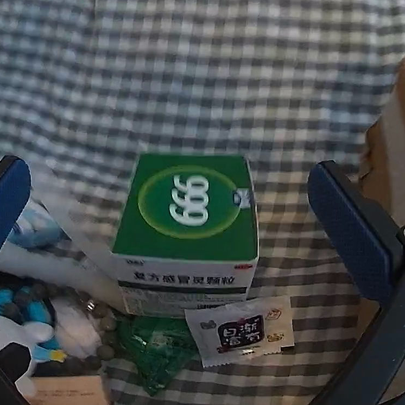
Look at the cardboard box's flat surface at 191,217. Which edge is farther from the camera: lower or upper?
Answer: upper
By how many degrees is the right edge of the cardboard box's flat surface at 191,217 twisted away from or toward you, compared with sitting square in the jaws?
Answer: 1 deg toward
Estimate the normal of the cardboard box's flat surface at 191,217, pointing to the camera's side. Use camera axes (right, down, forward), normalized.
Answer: [0.05, -0.68, -0.74]
